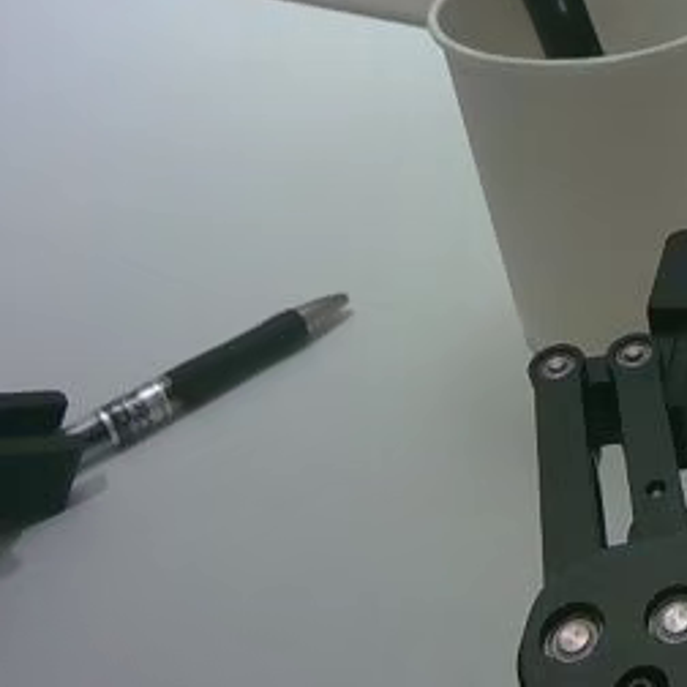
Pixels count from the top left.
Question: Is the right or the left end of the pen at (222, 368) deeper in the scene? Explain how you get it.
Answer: Ends: left (76, 447); right (348, 299)
Axis, right to left (right, down, forward): x=-0.78, y=0.45, z=-0.43
Result: Right

